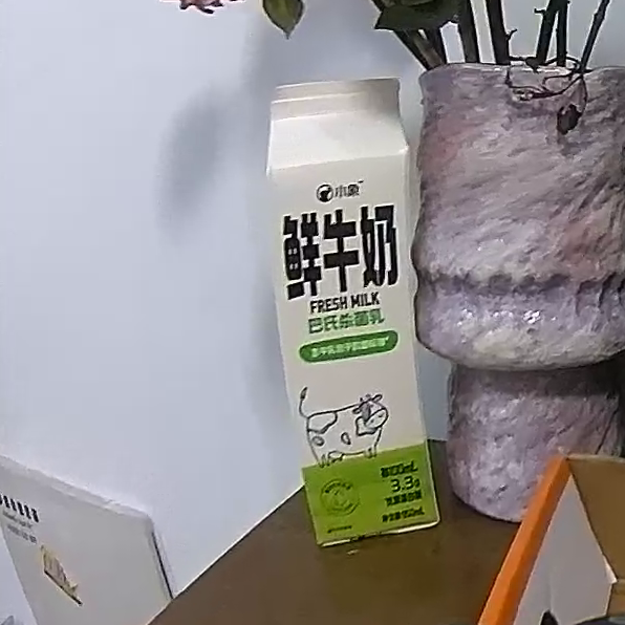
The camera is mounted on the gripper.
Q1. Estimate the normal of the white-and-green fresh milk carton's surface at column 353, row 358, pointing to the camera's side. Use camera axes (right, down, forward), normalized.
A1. x=0.01, y=0.23, z=-0.97

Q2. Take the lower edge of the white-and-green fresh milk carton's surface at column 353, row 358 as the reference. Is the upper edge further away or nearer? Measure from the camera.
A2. nearer

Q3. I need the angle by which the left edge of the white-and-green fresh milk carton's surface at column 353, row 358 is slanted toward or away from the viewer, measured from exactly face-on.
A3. 4° toward the viewer

